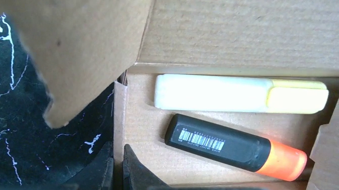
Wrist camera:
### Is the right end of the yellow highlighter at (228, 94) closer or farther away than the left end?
Farther away

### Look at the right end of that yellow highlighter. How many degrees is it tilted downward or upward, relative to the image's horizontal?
Down by 2°

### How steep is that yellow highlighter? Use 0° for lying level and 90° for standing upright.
12°

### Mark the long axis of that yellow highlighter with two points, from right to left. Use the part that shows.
(327, 98) and (154, 92)

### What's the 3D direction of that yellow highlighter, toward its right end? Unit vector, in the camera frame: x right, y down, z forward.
[0.96, 0.04, 0.28]

